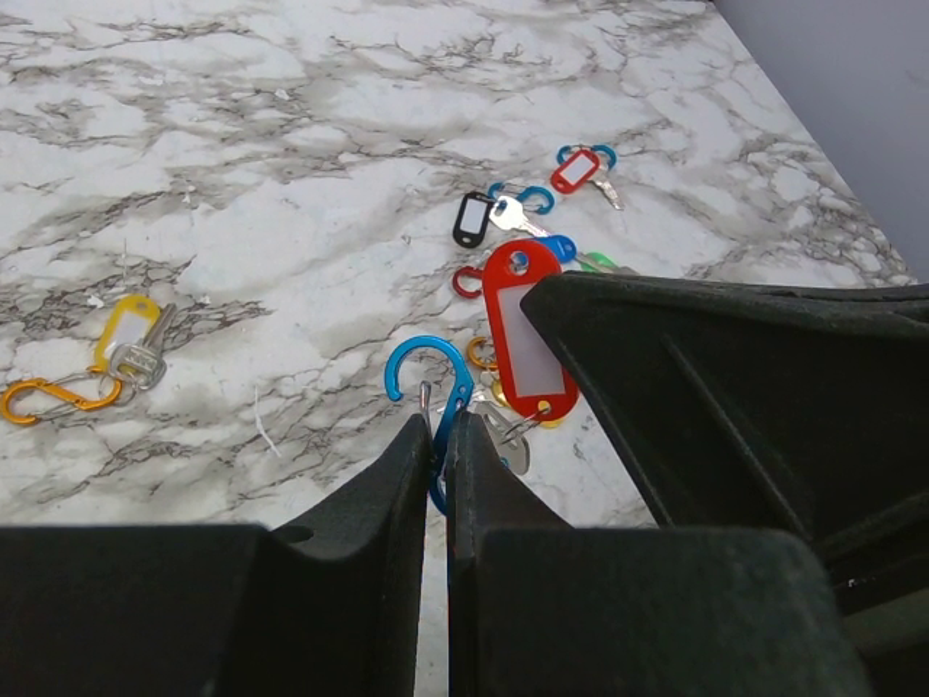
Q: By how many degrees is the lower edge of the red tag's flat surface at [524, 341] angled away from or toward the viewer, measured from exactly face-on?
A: away by 7°
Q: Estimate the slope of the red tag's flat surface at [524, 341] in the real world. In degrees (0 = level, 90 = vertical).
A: 45°
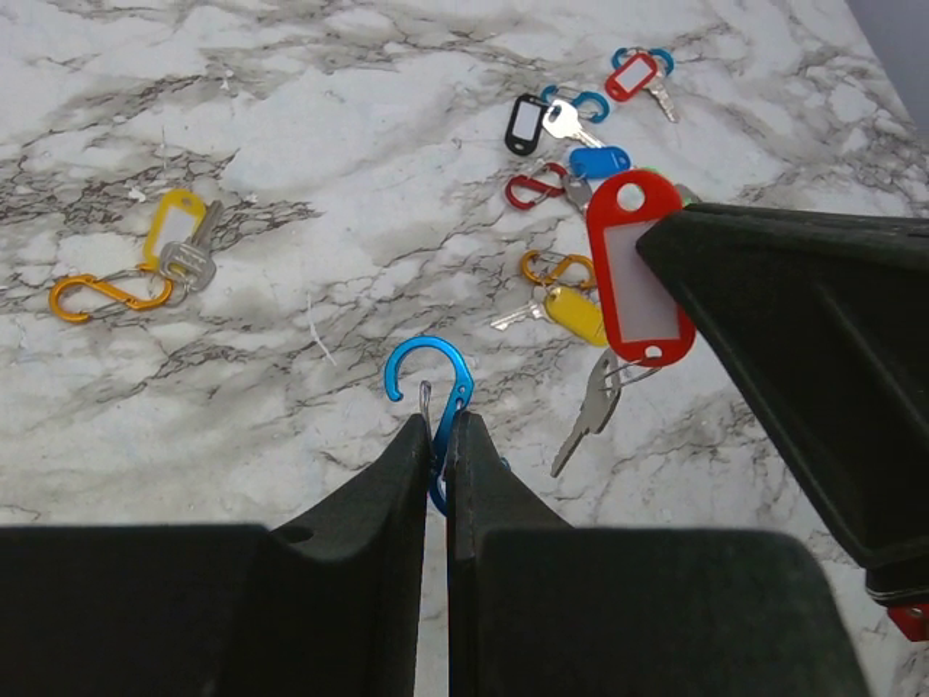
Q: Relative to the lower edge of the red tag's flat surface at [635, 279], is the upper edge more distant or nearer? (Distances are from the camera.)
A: nearer
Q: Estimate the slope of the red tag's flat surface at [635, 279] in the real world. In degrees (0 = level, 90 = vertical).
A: 58°
